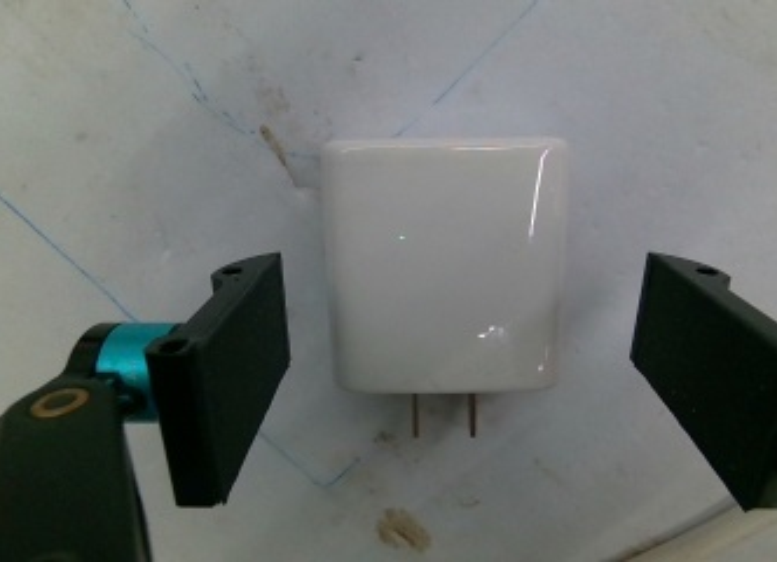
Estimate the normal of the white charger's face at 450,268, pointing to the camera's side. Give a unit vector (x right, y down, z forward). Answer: (-0.09, 0.18, -0.98)
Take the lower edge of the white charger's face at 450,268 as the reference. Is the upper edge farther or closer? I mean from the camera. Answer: closer
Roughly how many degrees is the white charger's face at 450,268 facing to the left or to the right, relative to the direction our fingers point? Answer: to the left by 2°
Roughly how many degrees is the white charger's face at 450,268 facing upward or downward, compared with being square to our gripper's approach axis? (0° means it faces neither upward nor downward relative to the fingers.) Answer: upward by 7°
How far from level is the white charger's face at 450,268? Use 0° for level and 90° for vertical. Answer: 2°
